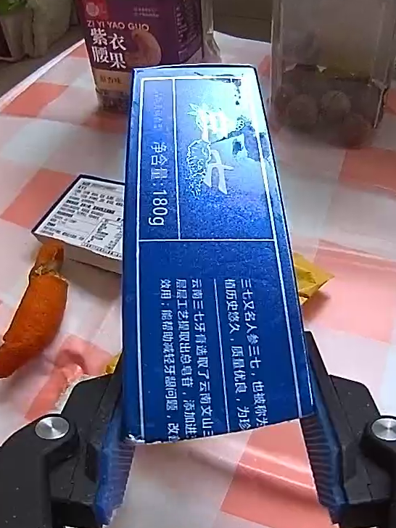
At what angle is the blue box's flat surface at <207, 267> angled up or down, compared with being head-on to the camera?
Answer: up by 25°
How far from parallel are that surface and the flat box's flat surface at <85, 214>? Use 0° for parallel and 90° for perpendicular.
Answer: 25°
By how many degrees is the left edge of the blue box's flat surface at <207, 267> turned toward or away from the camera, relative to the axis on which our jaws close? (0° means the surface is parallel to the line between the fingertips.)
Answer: toward by 6°
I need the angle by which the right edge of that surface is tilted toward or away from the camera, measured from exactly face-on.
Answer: away by 5°
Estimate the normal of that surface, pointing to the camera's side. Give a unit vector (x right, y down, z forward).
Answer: [0.06, -0.42, -0.90]
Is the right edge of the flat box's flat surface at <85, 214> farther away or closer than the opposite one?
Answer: closer
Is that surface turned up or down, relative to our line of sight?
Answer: up
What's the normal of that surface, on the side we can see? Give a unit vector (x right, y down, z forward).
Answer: [-0.23, -0.68, -0.70]
